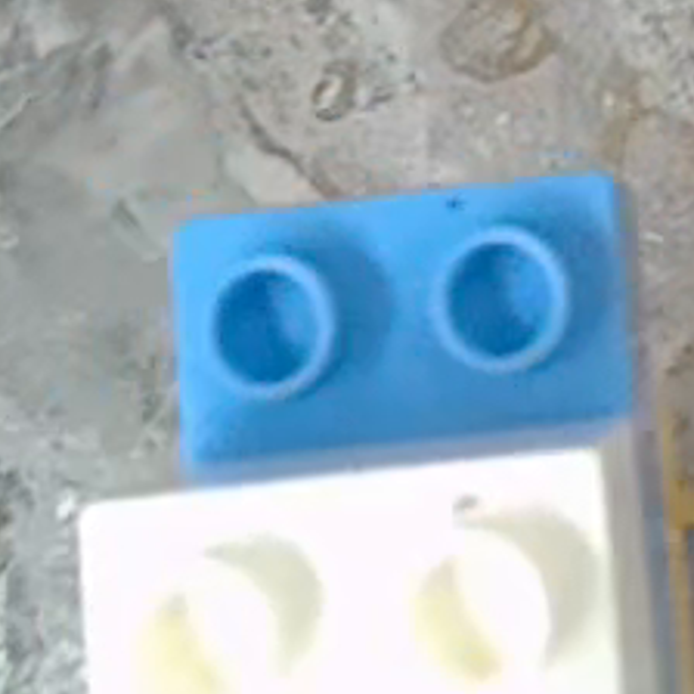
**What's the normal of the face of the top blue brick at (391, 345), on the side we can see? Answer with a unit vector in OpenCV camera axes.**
(-0.13, -0.15, -0.98)

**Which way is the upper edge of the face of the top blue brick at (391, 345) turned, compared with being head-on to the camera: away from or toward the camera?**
Away

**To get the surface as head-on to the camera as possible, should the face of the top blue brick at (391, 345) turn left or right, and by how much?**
Turn it 7° right

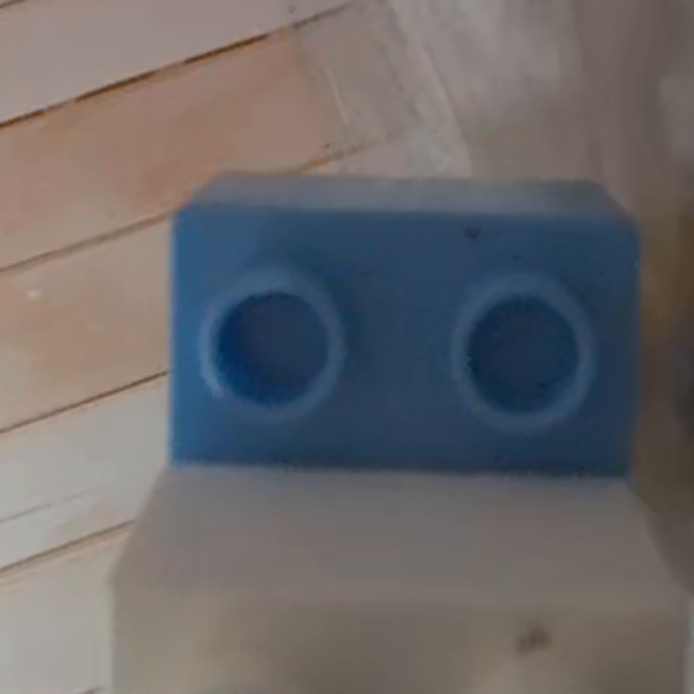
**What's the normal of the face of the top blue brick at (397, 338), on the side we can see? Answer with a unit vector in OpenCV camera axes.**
(-0.03, 0.16, -0.99)

